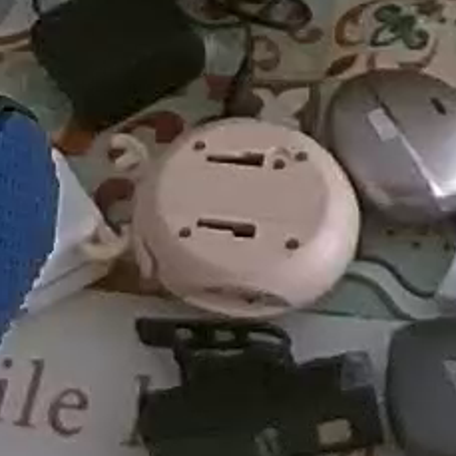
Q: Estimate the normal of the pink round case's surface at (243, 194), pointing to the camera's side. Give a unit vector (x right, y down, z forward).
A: x=-0.05, y=-0.50, z=-0.86
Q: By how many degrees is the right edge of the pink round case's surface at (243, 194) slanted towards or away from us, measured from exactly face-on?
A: Towards by 2°
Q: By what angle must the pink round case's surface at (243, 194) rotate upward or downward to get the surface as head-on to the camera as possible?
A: Turn it down by 32°
